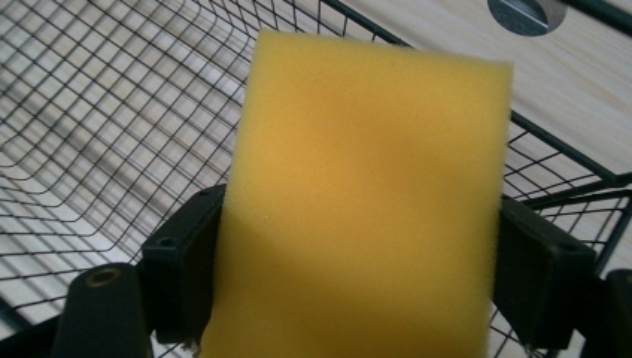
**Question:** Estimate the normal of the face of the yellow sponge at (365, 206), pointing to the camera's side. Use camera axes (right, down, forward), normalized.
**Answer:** (-0.03, -0.06, -1.00)

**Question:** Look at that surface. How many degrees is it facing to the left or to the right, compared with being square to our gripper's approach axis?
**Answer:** 3 degrees left

